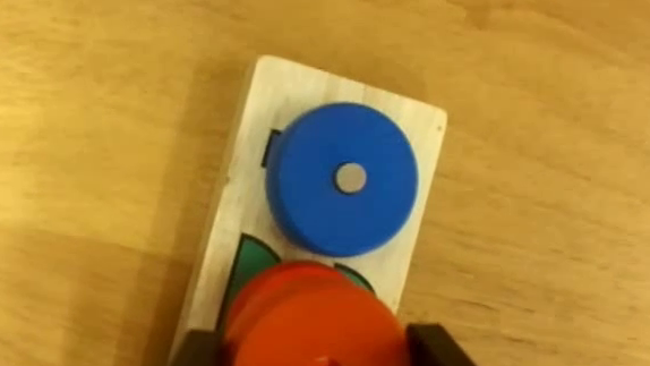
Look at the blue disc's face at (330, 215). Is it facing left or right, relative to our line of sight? right
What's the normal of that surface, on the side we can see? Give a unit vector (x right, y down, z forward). (0.30, -0.02, -0.95)
